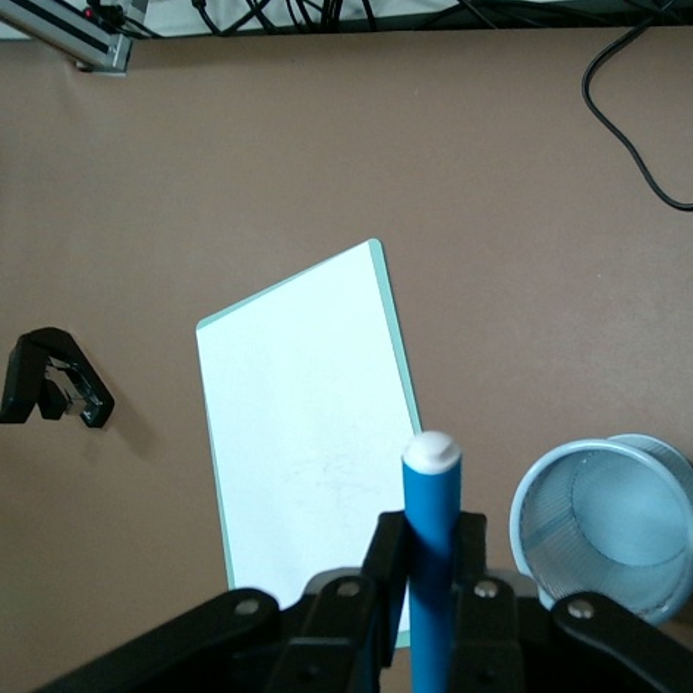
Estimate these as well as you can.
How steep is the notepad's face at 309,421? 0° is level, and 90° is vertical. 0 degrees
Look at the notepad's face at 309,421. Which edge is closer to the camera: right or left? the right edge
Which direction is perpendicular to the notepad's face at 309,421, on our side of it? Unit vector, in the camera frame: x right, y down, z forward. (-0.63, -0.11, -0.77)
